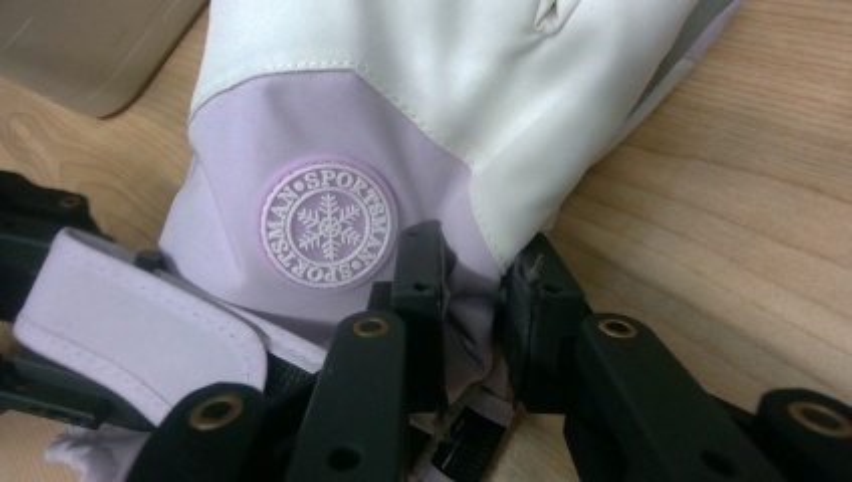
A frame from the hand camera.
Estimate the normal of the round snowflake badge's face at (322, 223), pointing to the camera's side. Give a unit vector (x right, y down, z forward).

[0.15, 0.23, -0.96]

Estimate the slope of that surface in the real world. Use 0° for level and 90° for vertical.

45°.

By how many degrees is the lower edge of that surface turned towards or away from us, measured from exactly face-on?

11° away.

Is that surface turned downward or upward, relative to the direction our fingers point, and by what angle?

4° up.

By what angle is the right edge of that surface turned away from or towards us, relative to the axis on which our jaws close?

8° away.

